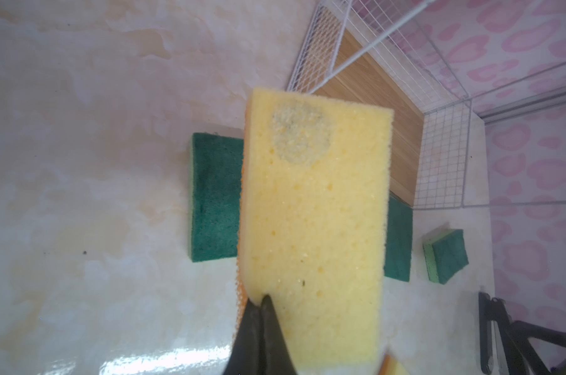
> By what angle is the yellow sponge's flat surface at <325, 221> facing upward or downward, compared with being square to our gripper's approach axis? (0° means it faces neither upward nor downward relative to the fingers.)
up by 25°
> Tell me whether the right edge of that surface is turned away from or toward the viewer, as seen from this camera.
away
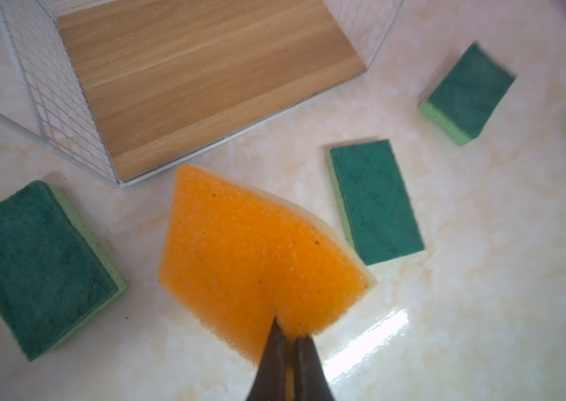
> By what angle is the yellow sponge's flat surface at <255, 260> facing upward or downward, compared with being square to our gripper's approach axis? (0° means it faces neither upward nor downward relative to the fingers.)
up by 34°
